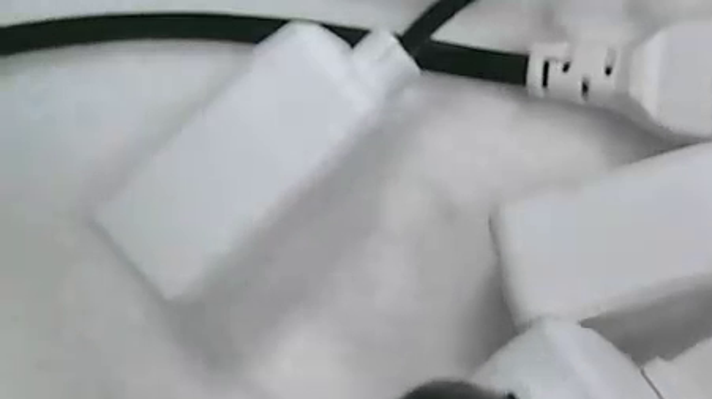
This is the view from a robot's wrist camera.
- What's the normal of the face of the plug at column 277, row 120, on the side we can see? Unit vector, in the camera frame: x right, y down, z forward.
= [-0.11, 0.10, -0.99]
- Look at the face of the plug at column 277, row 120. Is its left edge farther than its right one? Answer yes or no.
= yes
